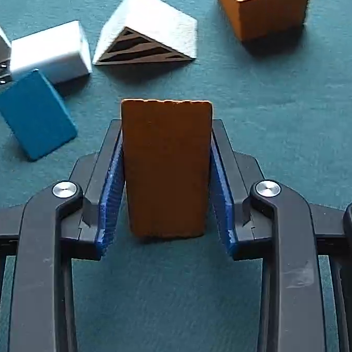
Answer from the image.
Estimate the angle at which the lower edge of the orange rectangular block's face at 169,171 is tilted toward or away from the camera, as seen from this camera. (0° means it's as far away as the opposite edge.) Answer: 29 degrees away
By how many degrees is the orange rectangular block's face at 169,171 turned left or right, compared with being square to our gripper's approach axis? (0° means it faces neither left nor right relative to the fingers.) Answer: 0 degrees
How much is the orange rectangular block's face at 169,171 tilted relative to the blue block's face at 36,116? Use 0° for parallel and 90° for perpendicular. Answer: 15 degrees
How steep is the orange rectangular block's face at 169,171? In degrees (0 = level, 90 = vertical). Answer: 48 degrees
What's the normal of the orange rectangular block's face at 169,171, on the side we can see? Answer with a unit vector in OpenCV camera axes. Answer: [0.02, 0.50, -0.87]
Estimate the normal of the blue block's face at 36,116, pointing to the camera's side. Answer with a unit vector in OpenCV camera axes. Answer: [0.25, 0.38, -0.89]
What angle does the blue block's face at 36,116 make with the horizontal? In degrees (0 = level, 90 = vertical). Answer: 47 degrees
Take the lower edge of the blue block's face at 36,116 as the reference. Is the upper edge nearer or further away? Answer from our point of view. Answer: nearer
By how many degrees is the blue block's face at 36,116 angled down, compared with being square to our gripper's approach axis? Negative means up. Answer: -15
